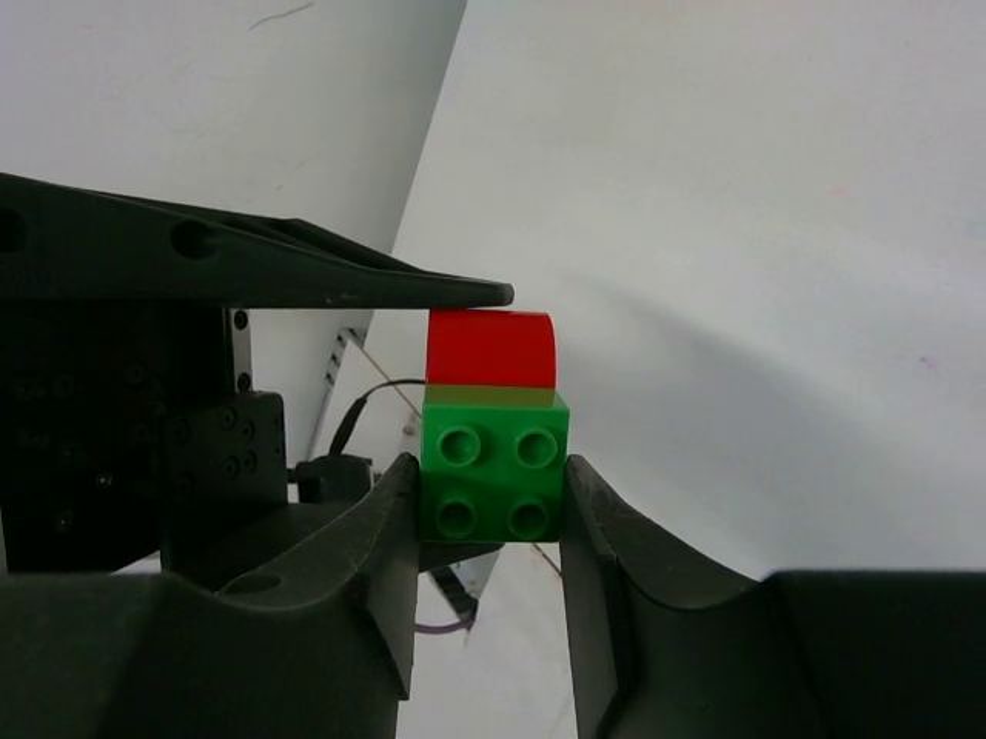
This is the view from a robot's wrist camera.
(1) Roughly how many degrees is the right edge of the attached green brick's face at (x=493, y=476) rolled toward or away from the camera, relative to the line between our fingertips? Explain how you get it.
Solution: Normal (right, down, forward): x=0.02, y=0.07, z=-1.00
Line between the fingertips: x=1.00, y=-0.01, z=-0.01
Result: 2° away
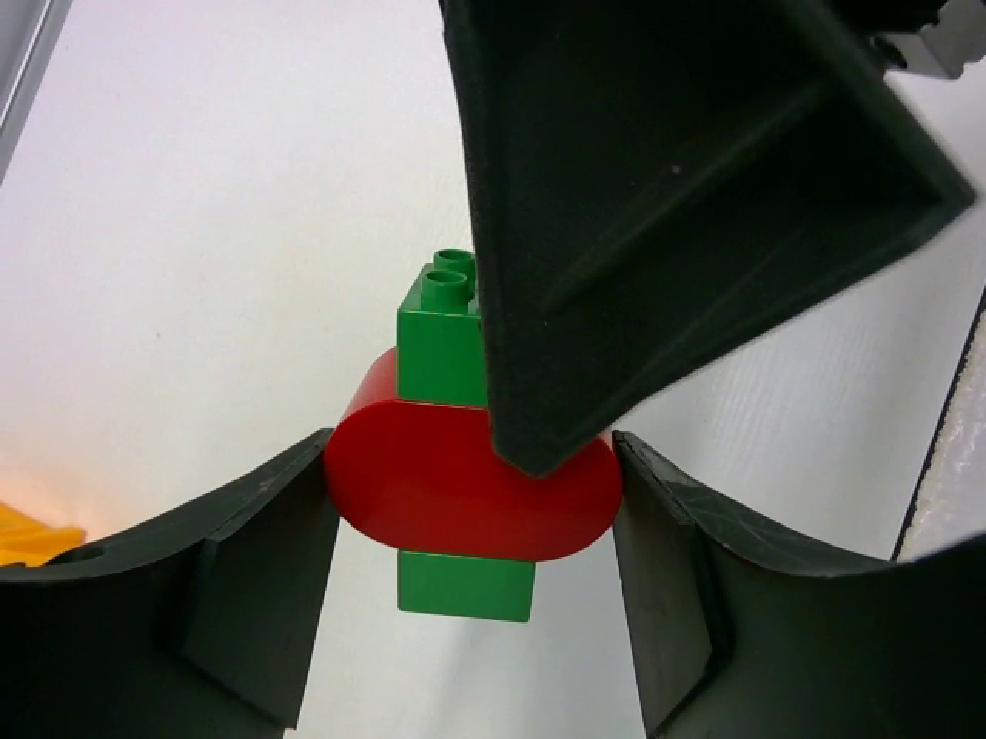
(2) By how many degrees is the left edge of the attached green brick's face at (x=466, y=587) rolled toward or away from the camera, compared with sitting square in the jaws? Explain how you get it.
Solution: Normal (right, down, forward): x=-0.04, y=0.40, z=-0.92
Line between the fingertips: x=1.00, y=-0.01, z=-0.01
Result: 2° away
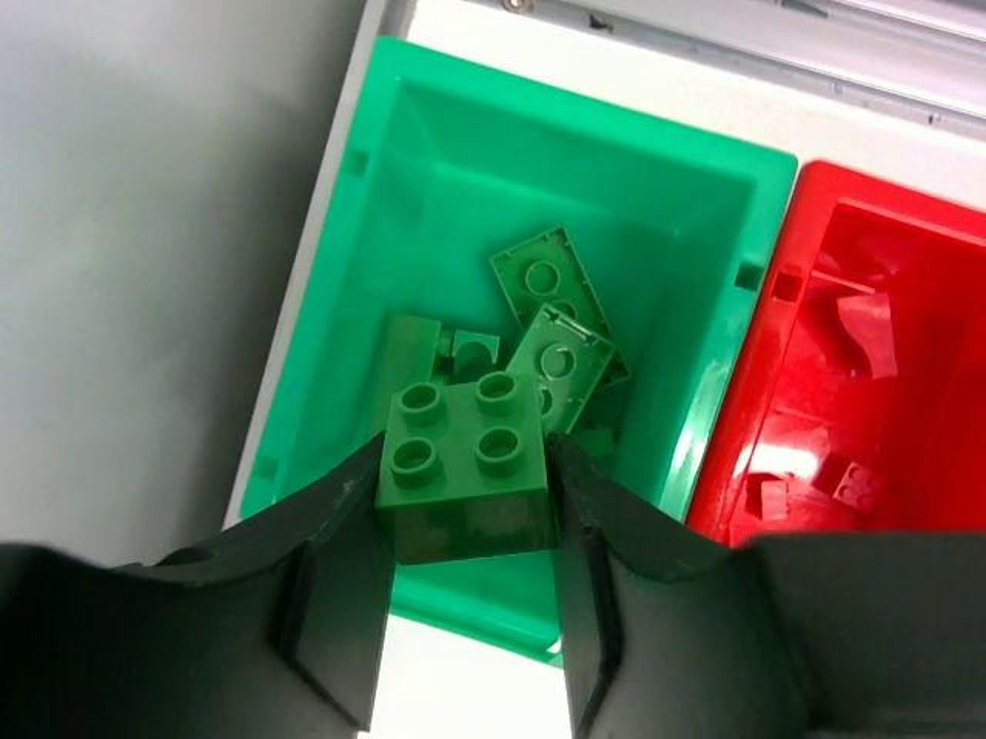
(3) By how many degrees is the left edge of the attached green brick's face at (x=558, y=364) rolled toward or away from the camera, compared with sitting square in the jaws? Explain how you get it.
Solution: Normal (right, down, forward): x=0.06, y=-0.07, z=-1.00
Line between the fingertips: x=1.00, y=-0.01, z=-0.01
Result: 4° toward
